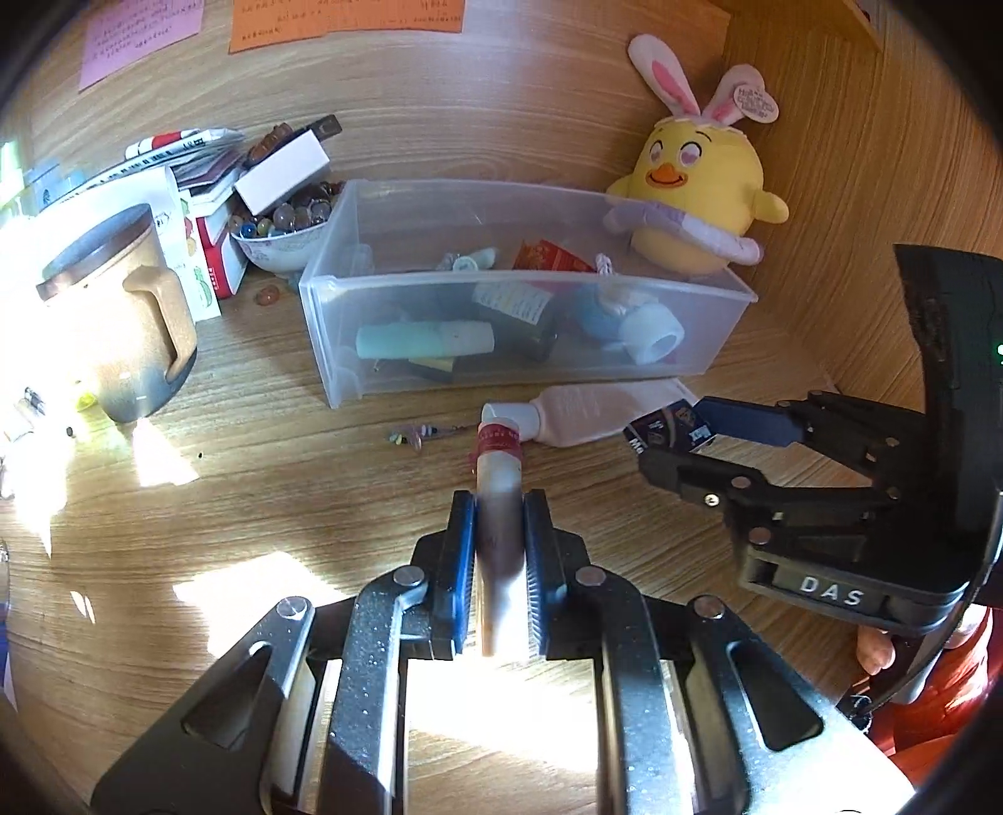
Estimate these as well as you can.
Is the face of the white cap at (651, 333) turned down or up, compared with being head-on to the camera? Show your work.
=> Normal (right, down, forward): [0.20, 0.80, -0.57]
Result: down
